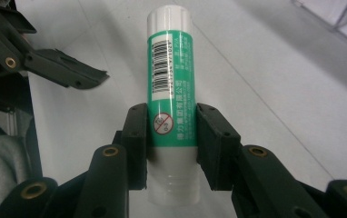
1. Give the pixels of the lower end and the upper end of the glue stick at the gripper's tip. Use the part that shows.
(174, 205) and (170, 5)
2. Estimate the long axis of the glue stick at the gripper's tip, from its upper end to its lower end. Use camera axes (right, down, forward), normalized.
x=0.02, y=1.00, z=-0.08
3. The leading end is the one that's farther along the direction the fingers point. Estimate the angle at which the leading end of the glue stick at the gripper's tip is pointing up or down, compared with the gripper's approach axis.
67 degrees up
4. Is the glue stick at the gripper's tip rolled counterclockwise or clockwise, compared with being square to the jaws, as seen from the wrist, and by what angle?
1 degree counterclockwise
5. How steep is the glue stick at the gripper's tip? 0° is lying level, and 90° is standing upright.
15 degrees
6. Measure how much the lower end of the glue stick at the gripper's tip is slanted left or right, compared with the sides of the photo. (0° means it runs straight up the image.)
1 degree right
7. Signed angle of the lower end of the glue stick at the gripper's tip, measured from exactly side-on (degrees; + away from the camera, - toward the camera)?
-7
